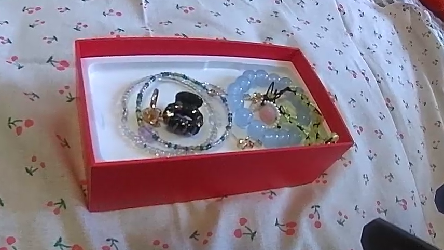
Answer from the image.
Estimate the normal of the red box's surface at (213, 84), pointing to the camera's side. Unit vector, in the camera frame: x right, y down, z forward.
(0.35, -0.55, -0.76)
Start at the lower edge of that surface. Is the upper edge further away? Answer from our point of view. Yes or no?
yes
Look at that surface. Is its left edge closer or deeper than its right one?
closer
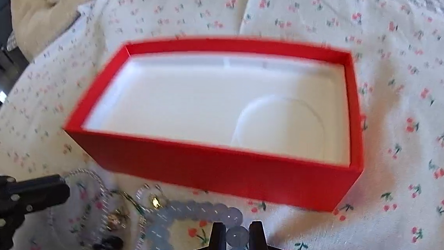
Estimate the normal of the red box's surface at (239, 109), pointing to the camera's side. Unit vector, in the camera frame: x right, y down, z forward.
(-0.19, -0.57, -0.80)
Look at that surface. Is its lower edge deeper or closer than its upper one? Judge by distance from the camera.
closer
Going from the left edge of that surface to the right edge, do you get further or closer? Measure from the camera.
closer
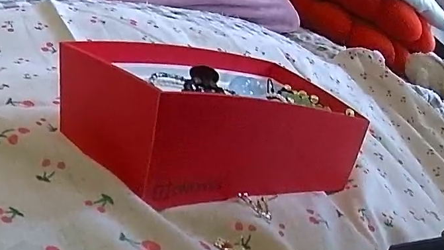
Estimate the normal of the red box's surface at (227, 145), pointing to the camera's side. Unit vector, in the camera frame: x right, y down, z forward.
(0.64, 0.40, -0.66)
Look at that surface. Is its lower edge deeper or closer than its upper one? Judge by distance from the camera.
deeper
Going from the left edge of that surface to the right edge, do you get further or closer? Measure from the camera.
further
